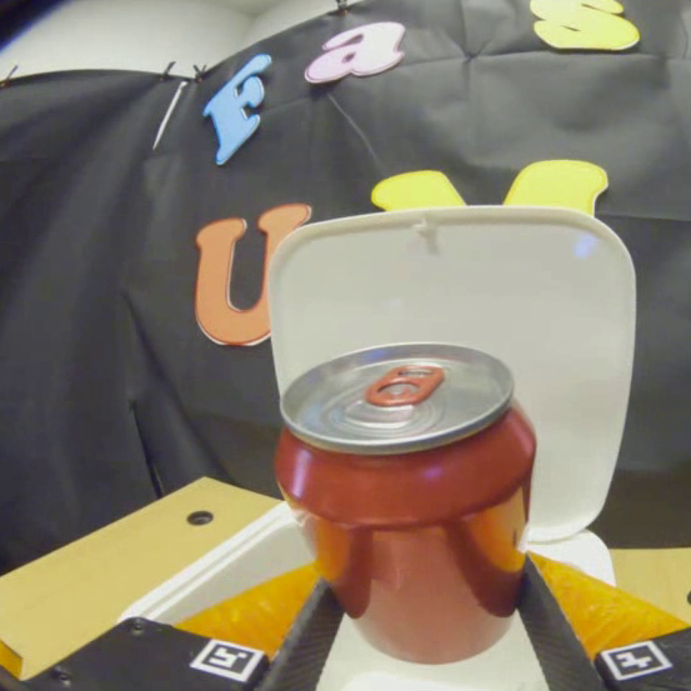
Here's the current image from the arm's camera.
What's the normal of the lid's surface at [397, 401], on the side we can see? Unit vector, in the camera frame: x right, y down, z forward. x=-0.18, y=-0.90, z=-0.39
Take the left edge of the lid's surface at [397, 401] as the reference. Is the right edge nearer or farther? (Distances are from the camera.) nearer
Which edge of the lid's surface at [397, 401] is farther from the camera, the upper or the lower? upper
